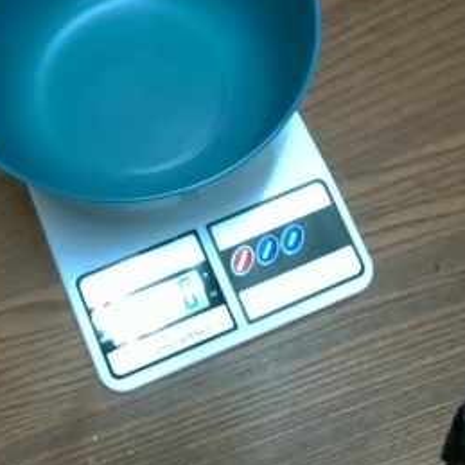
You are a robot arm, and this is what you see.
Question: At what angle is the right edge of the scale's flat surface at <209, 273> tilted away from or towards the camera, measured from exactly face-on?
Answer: Away by 4 degrees.

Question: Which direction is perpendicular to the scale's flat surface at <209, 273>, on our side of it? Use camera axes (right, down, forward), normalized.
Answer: (0.11, -0.17, -0.98)

